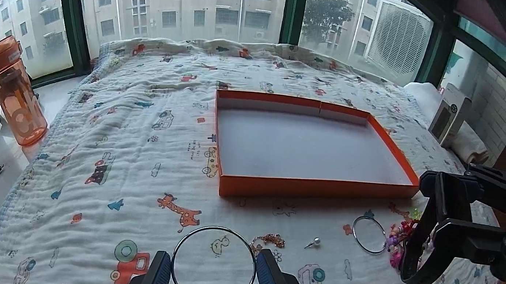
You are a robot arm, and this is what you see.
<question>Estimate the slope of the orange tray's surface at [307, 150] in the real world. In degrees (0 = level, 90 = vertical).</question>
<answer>1°</answer>
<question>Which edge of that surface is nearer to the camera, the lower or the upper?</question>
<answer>The lower edge</answer>
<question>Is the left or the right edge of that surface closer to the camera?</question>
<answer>The left edge</answer>
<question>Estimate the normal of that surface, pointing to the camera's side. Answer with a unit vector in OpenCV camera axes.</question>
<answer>(0.16, -0.78, -0.61)</answer>
